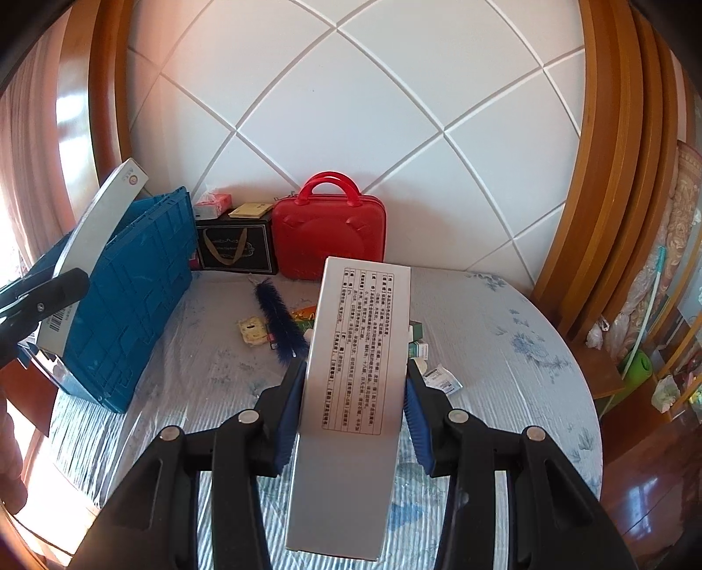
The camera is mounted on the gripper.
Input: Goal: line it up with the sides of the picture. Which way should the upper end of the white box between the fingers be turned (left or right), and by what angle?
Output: turn it left by 7 degrees
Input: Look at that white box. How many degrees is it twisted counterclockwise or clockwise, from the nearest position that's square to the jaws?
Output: clockwise by 8 degrees
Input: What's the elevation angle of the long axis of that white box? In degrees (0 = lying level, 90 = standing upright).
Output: 31 degrees
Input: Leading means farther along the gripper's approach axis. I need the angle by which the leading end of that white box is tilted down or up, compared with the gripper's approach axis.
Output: up by 55 degrees
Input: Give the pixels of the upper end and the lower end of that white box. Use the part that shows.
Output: <367, 260> and <332, 557>
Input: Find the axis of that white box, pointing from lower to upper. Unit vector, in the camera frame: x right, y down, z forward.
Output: [0.11, -0.92, 0.38]
